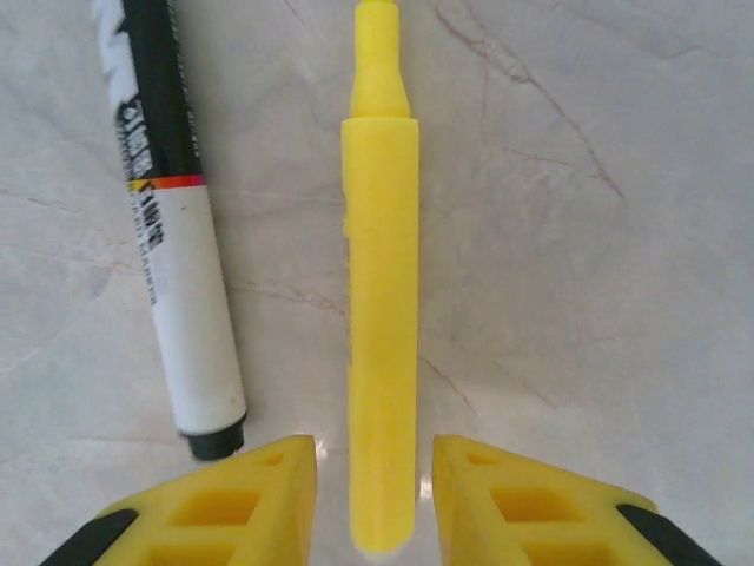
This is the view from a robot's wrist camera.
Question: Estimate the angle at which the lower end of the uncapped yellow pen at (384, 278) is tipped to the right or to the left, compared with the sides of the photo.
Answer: Right by 1°

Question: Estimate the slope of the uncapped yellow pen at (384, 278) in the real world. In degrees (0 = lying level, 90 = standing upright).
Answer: 2°

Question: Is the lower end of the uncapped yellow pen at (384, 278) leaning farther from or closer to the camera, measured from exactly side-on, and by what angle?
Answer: Farther by 16°

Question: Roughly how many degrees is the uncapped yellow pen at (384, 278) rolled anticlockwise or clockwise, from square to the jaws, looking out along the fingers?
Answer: Anticlockwise by 1°

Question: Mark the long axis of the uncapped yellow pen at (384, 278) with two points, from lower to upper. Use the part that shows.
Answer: (388, 553) and (379, 0)

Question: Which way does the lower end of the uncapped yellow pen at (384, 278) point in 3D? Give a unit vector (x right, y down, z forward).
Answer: x=0.02, y=0.98, z=0.22

